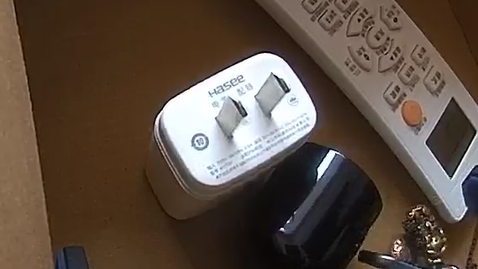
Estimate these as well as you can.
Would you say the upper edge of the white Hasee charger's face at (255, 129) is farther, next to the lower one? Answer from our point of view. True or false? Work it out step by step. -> Normal (right, down, forward): x=0.26, y=-0.29, z=-0.92
Result: True
